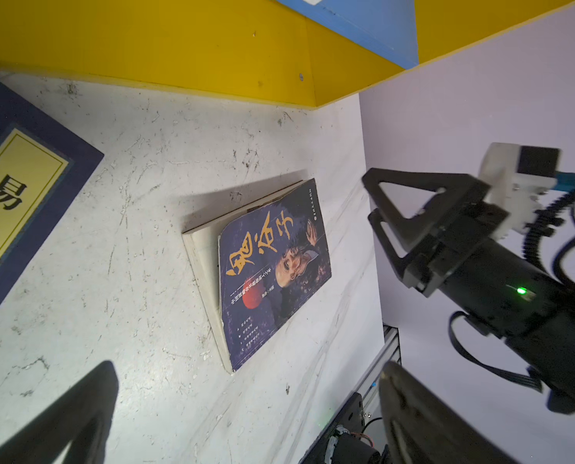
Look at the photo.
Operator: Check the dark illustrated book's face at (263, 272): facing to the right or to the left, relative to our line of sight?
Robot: right
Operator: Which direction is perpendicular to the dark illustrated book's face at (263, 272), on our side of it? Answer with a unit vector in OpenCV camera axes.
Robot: [0.83, 0.07, -0.55]
